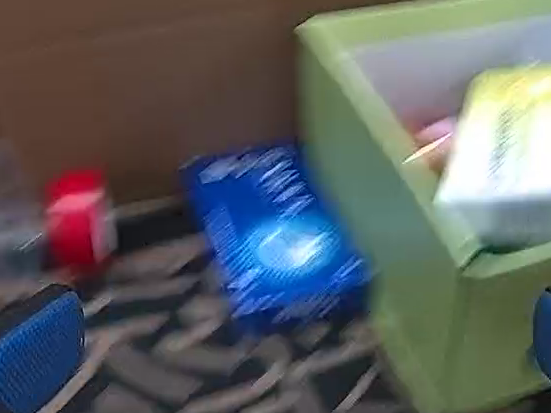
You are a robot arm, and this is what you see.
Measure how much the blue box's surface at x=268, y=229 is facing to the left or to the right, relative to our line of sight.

5 degrees to the left.

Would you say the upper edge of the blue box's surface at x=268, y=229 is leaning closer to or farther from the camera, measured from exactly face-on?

Farther from the camera.

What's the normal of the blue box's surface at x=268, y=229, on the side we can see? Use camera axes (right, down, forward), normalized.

(-0.05, -0.78, -0.62)

